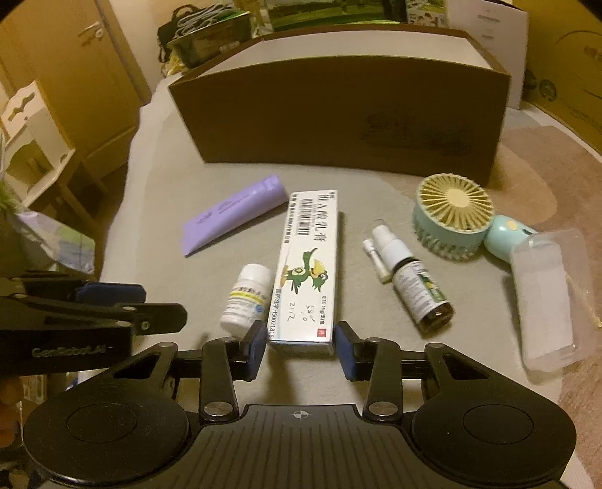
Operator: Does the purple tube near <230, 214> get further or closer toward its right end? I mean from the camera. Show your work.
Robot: Ends: right <282, 184>; left <178, 245>
Axis, left to right (right, down, forward): (0.88, -0.46, -0.09)
Result: closer
